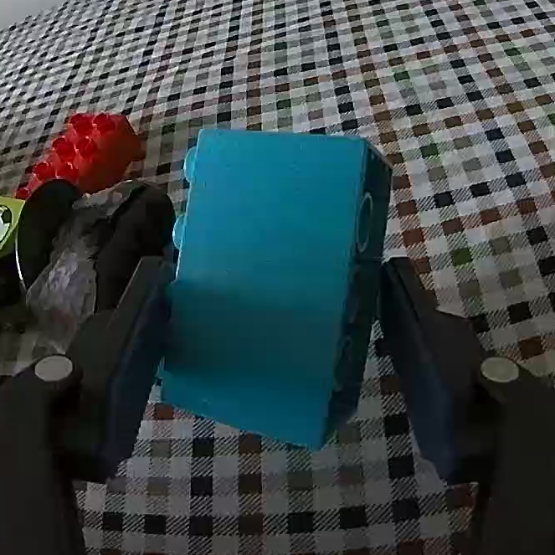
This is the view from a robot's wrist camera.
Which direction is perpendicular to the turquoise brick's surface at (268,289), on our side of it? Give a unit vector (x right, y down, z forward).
x=-0.34, y=0.05, z=-0.94
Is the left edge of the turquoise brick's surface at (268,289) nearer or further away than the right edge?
further away
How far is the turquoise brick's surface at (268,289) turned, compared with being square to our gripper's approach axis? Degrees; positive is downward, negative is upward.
-27
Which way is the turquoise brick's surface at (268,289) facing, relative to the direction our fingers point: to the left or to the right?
left
